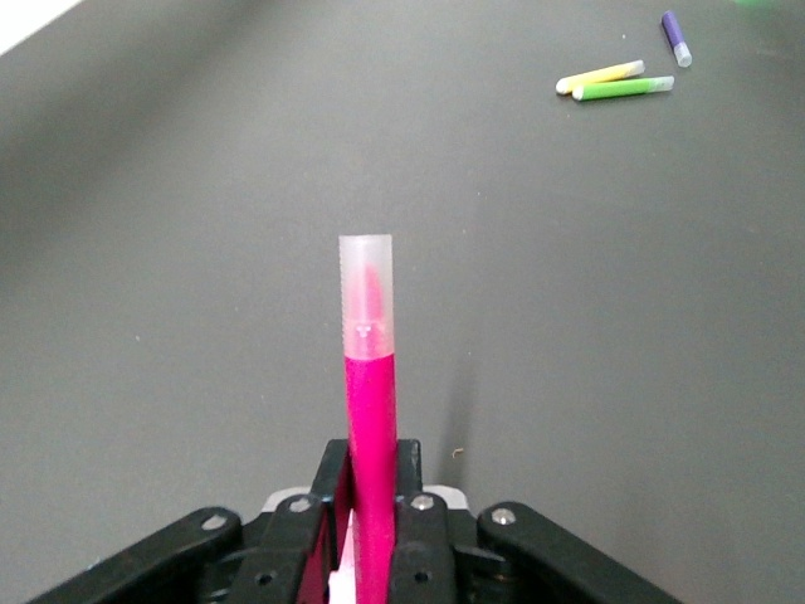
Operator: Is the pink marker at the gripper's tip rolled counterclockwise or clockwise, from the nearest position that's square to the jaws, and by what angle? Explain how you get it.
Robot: Ends: upper 363,236; lower 379,603
Axis, lower to upper (right, down, forward): [-0.04, -1.00, -0.03]
Fingers: [0.01, -0.08, 1.00]
Result: 1 deg CCW
